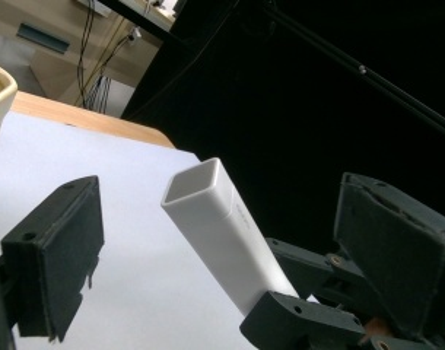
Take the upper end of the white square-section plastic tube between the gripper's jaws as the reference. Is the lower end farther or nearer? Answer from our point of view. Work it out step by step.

Ends: lower (274, 311); upper (180, 170)
Axis, upper to lower (right, down, forward): x=0.48, y=0.79, z=0.38
Result: Farther

